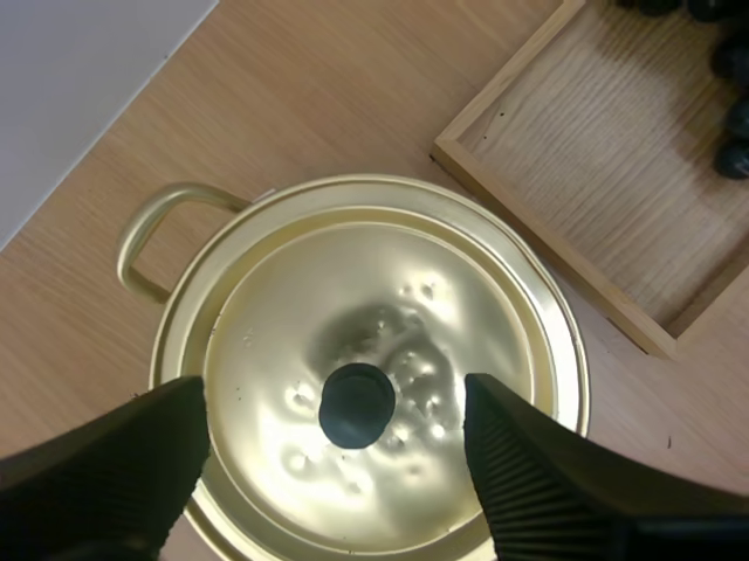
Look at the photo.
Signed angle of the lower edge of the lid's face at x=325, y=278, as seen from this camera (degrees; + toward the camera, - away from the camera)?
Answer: 1
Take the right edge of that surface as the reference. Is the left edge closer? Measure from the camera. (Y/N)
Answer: N
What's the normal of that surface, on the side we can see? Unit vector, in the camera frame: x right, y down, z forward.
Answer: [-0.08, -0.01, -1.00]
